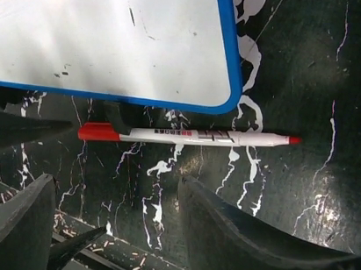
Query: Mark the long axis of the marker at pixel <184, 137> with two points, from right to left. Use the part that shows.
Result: <300, 141> and <78, 133>
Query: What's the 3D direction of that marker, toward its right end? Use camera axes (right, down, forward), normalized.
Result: [0.92, 0.03, -0.38]
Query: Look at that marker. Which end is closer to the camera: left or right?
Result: right
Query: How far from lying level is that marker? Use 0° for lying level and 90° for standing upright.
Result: 3 deg
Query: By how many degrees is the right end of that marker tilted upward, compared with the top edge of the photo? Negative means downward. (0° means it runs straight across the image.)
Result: -2
